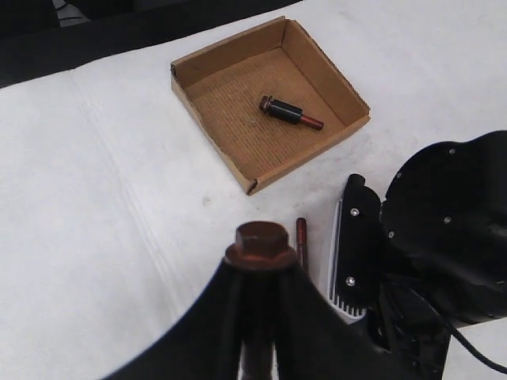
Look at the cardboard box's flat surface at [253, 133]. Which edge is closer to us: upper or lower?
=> lower
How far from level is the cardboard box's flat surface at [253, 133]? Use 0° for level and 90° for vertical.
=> 1 degree
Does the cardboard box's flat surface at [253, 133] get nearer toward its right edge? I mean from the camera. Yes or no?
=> no
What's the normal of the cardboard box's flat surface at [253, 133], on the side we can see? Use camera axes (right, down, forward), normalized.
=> x=0.20, y=-0.37, z=-0.91
